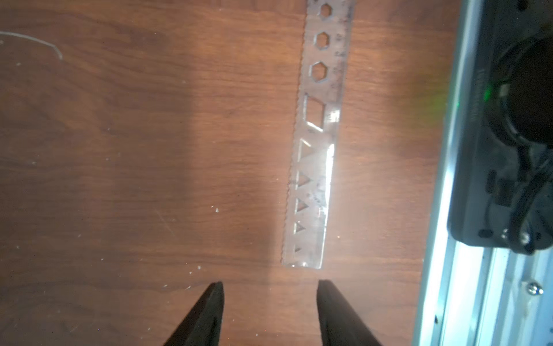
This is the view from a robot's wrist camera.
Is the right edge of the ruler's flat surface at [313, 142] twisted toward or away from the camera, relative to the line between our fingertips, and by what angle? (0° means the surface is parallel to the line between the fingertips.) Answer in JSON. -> {"direction": "none", "degrees": 0}
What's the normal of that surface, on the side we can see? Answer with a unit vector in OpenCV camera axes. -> x=0.02, y=0.11, z=-0.99
